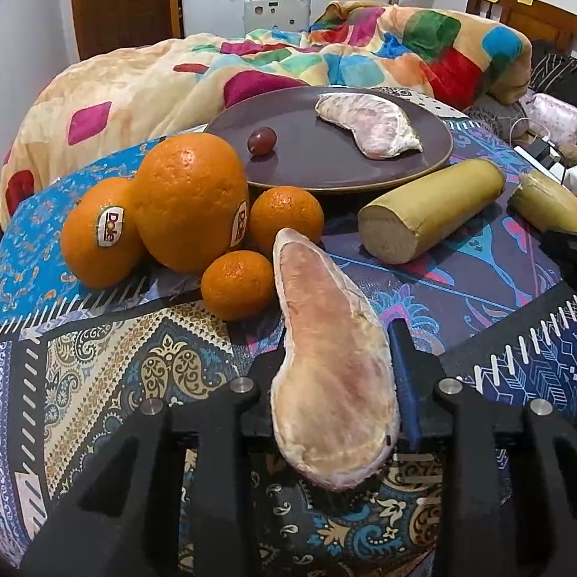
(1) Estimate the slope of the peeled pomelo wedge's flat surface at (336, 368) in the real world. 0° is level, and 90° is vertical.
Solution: 16°.
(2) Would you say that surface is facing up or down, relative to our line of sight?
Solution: Up.
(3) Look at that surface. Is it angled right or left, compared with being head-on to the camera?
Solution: Right.
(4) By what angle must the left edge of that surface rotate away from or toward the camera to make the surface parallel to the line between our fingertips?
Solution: Turn it away from the camera by 15°.
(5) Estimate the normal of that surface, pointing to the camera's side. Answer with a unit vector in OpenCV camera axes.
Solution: (0.15, -0.68, -0.72)
